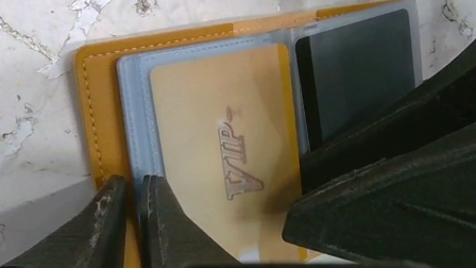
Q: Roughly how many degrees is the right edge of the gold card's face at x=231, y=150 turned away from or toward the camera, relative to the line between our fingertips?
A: 23 deg away
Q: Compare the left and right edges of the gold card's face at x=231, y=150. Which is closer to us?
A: left
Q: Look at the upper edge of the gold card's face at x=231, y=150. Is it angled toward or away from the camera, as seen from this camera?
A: toward
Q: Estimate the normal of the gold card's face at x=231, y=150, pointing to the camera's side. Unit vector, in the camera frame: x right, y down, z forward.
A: x=0.55, y=0.09, z=-0.83
